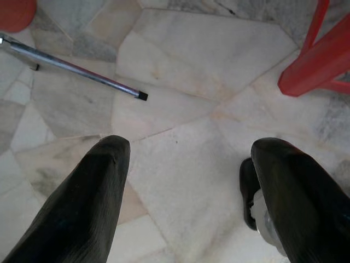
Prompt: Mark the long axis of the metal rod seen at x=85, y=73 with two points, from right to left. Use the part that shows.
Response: x=147, y=97 and x=3, y=41

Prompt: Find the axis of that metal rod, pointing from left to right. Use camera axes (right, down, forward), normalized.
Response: x=0.72, y=0.21, z=0.67

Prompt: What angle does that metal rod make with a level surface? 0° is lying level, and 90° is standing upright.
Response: 52 degrees

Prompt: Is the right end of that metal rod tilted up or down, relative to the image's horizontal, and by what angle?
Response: down by 21 degrees

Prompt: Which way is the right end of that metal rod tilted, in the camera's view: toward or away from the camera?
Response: away from the camera

